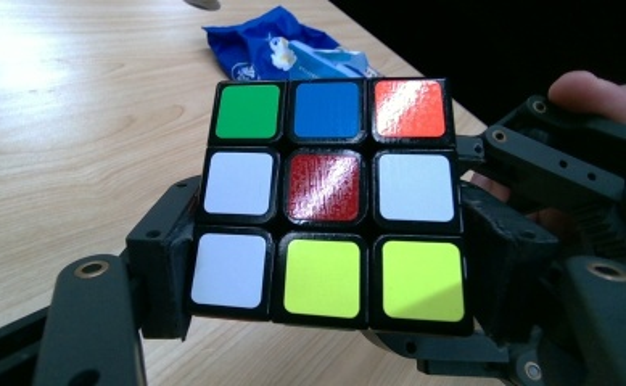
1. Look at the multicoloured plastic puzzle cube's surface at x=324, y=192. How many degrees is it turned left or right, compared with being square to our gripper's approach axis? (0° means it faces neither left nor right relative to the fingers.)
left by 9°
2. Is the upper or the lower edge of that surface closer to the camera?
the lower edge
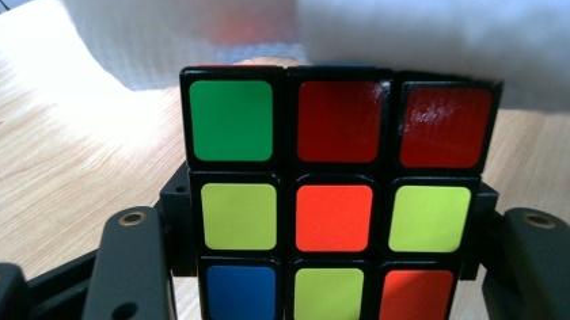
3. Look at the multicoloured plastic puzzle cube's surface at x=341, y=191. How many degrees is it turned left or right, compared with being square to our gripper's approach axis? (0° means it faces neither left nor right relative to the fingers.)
left by 2°
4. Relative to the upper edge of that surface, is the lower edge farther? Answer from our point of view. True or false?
true
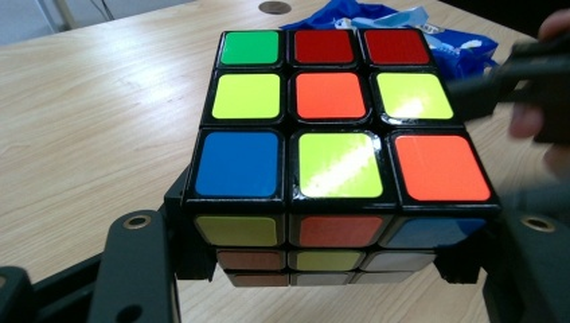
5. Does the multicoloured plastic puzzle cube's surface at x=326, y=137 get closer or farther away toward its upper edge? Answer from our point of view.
farther away
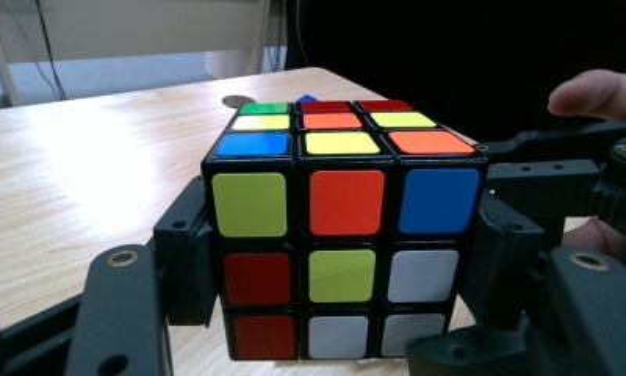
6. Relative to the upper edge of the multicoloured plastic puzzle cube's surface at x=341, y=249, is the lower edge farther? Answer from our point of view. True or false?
true
